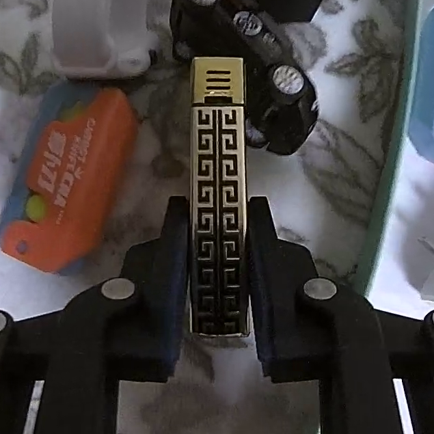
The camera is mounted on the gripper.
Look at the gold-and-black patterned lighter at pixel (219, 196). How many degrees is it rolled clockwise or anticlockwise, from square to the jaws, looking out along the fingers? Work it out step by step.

Ends: upper (219, 56); lower (219, 335)
Axis, lower to upper (right, down, forward): [0.00, -1.00, 0.00]
Fingers: [-0.01, -0.51, 0.86]
Result: 0 degrees

